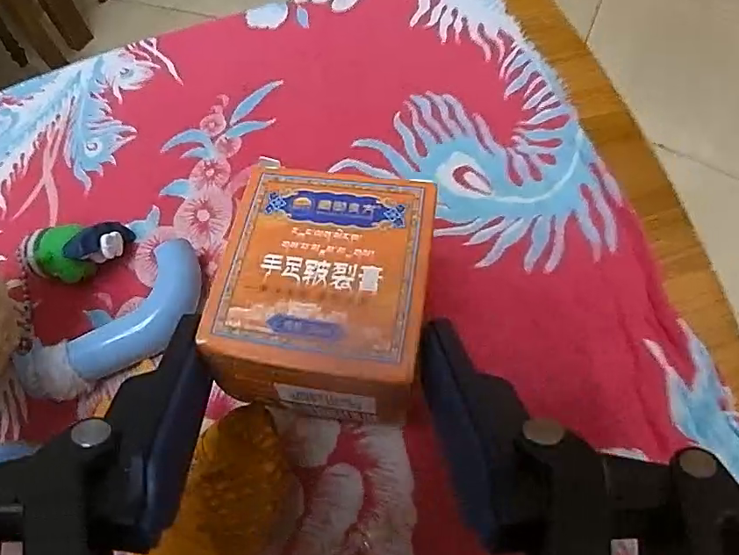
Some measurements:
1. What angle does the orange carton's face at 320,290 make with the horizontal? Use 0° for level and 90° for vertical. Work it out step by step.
Normal (right, down, forward): x=-0.10, y=-0.43, z=-0.90
Up: x=-0.13, y=-0.45, z=-0.89
Result: 2 deg
